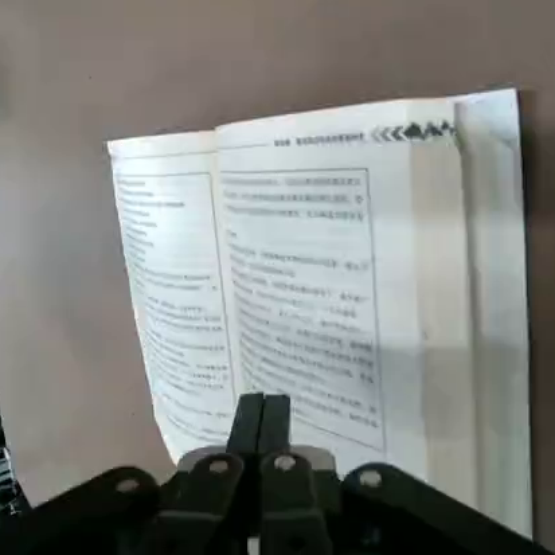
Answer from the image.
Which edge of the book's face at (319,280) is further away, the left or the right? the left edge
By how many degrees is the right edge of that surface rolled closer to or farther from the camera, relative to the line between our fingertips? closer to the camera by 47 degrees
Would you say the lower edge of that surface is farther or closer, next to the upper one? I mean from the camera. farther
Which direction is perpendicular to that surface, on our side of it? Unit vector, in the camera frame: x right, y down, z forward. x=-0.76, y=0.21, z=-0.61
